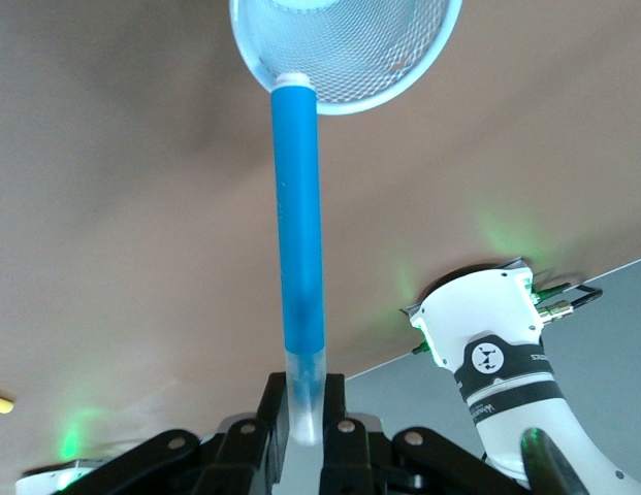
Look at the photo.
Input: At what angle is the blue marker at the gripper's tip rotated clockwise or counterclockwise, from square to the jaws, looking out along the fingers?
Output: 1 degree counterclockwise
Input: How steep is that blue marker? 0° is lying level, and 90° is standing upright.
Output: 43 degrees
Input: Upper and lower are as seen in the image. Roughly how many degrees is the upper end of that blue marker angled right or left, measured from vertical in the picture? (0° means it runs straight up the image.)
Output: 3 degrees left
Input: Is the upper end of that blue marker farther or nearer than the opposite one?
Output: nearer
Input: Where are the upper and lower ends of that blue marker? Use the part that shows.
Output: 290,74 and 310,444
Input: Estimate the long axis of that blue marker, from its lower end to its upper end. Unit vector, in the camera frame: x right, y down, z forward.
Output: x=-0.04, y=-0.98, z=-0.18
